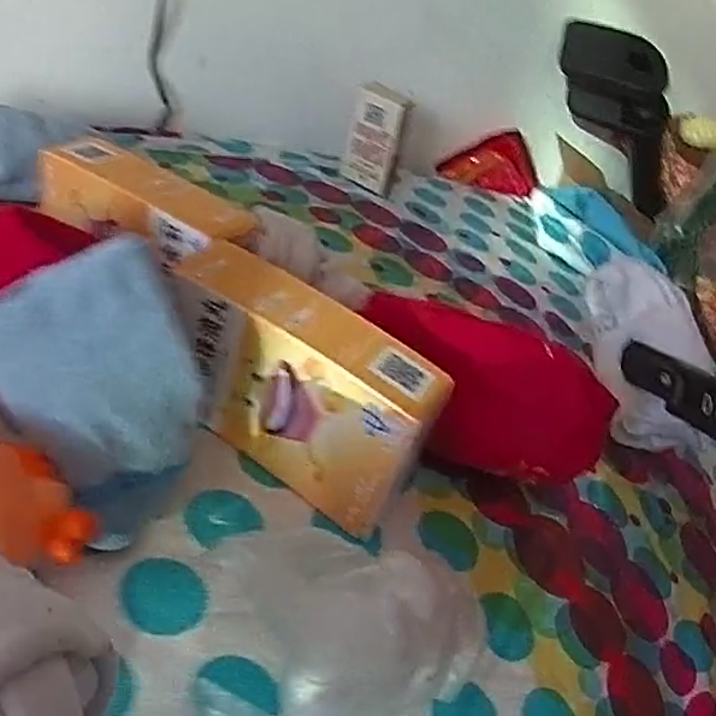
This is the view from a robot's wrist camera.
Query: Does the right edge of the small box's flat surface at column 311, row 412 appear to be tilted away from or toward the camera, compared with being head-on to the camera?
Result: Toward the camera
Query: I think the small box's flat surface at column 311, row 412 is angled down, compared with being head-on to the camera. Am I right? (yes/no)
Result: Yes
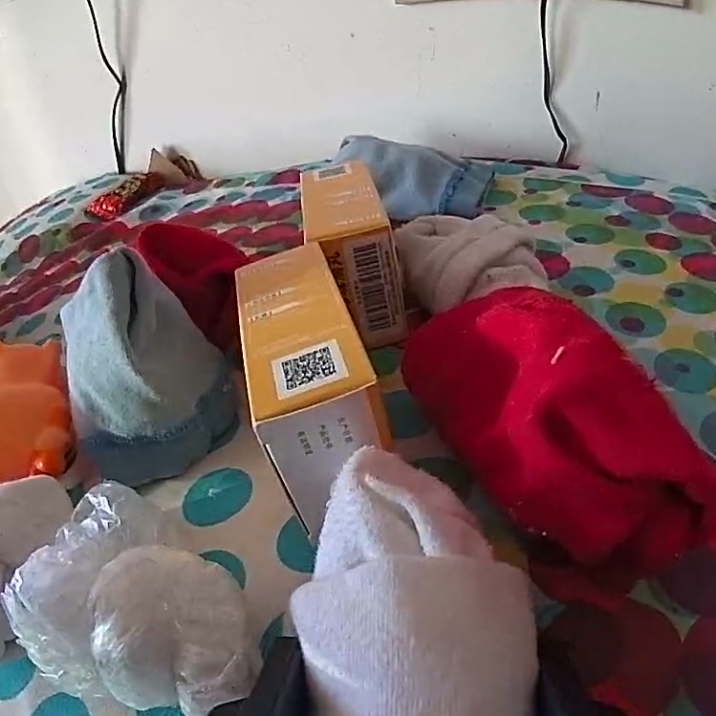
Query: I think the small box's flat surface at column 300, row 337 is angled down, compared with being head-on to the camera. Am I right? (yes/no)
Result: No
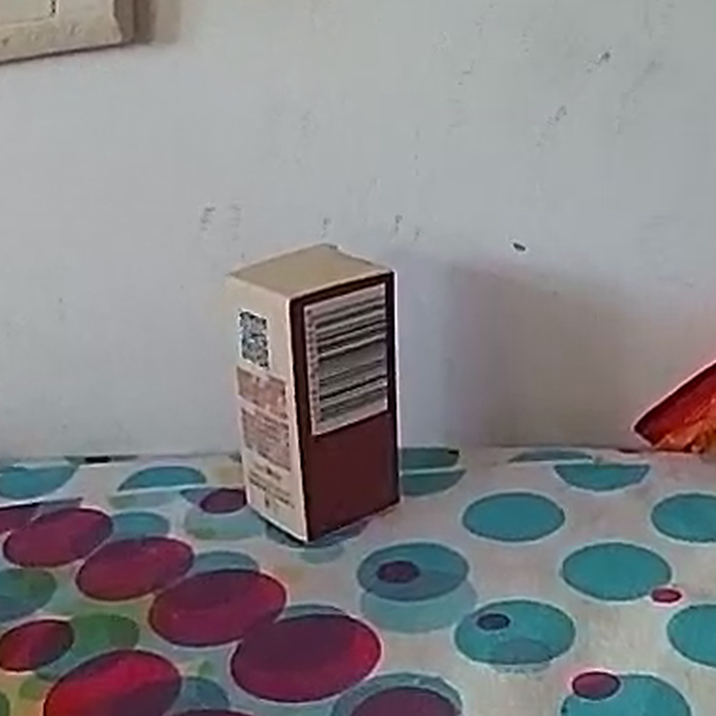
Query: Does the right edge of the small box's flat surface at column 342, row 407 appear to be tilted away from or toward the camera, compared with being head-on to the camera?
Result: Away from the camera
